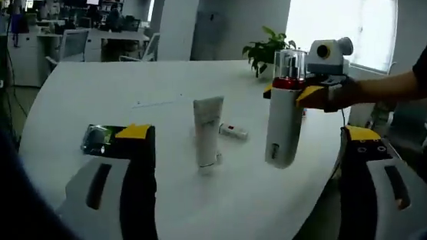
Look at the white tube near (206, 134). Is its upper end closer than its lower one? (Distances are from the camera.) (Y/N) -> Y
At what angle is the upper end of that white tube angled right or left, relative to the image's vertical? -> right by 1°
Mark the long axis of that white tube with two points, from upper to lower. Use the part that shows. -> (207, 95) and (207, 173)
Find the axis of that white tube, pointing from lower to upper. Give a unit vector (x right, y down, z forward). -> x=0.05, y=-0.85, z=-0.52
